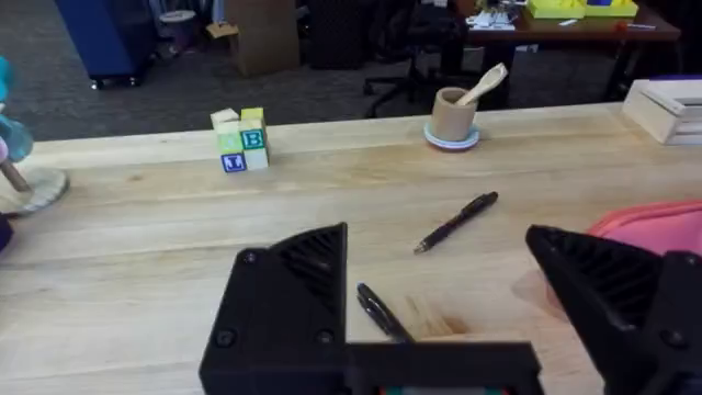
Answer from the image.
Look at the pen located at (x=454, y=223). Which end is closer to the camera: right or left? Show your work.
Ends: right (x=496, y=192); left (x=415, y=253)
Axis, left to right (right, down, forward): x=0.74, y=-0.43, z=0.51
Result: Left
